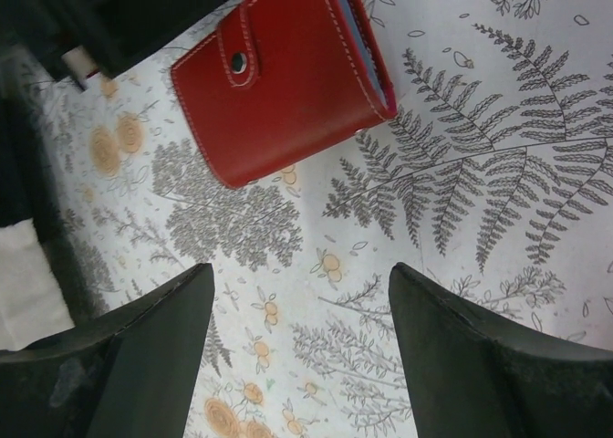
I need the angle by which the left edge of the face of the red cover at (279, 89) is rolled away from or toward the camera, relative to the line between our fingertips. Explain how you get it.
Normal (right, down, forward): (-0.47, 0.36, -0.81)
Line between the fingertips: (1.00, -0.01, 0.00)
Result: Away by 28 deg.

